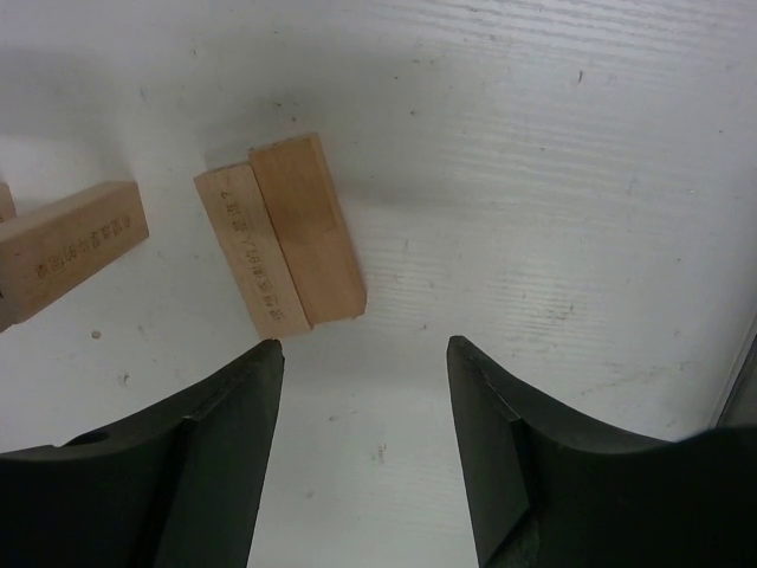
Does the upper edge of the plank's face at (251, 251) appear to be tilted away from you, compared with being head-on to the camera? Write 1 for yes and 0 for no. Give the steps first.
Normal (right, down, forward): [-0.08, 0.45, -0.89]
Result: 0
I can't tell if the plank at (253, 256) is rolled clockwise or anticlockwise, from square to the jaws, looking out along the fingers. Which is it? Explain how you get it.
Ends: upper (217, 168); lower (288, 339)
Axis, lower to upper (right, down, forward): [-0.26, -0.87, -0.41]
Fingers: [0.00, -0.76, 0.65]
Result: Anticlockwise
